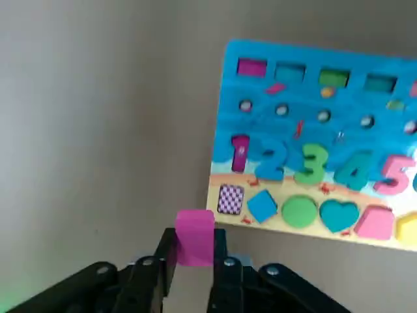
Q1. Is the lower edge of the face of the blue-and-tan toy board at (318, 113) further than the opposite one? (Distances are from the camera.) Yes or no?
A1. yes

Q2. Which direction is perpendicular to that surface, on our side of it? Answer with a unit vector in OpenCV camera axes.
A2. x=-0.09, y=0.29, z=-0.95

